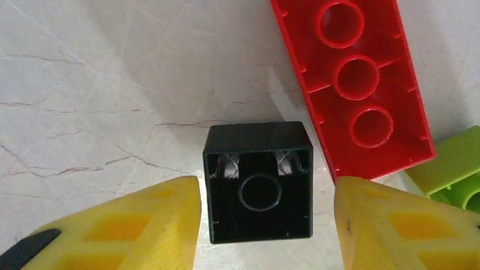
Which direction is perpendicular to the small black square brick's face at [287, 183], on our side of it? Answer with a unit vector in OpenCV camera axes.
[0.00, 0.37, -0.93]
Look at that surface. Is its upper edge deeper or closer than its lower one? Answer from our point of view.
closer
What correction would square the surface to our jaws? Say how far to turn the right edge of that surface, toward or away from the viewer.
turn it 4° toward the viewer
